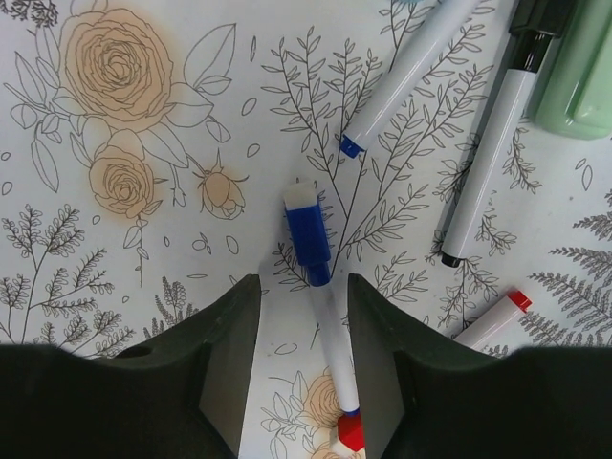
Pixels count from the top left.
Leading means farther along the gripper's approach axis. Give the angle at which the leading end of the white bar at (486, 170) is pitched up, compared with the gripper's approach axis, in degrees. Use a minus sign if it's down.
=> 62
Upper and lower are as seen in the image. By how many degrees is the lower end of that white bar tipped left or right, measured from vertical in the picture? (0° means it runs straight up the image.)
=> left by 20°
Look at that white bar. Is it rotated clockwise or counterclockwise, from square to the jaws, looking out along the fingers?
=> clockwise
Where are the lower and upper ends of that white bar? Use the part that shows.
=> (453, 257) and (522, 70)
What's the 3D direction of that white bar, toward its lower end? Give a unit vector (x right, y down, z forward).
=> (-0.19, 0.91, 0.35)
